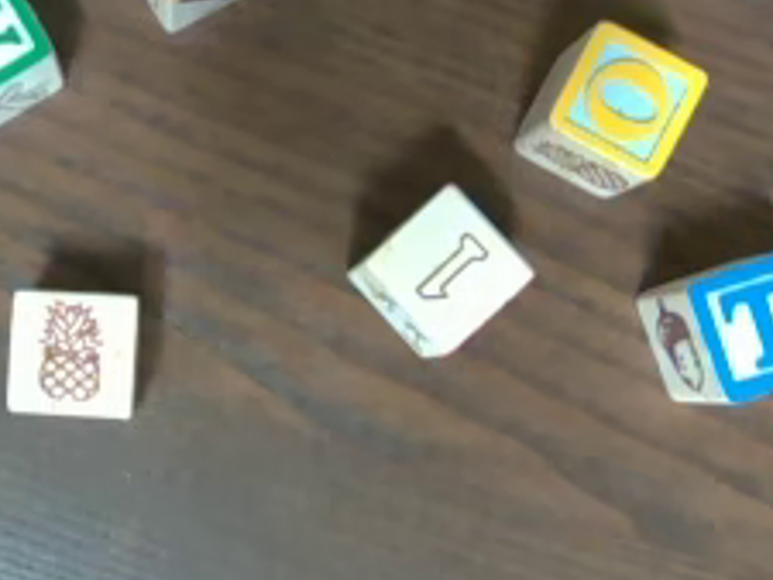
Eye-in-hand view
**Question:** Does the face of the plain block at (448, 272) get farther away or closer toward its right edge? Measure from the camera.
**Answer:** Farther away

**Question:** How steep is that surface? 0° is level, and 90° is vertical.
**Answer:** 2°

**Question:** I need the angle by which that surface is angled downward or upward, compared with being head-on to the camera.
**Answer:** Up by 5°

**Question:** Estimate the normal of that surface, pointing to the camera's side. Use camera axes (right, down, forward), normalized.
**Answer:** x=0.16, y=-0.06, z=-0.99

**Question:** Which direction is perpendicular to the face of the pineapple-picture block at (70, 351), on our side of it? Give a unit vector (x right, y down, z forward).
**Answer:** x=0.18, y=-0.05, z=-0.98

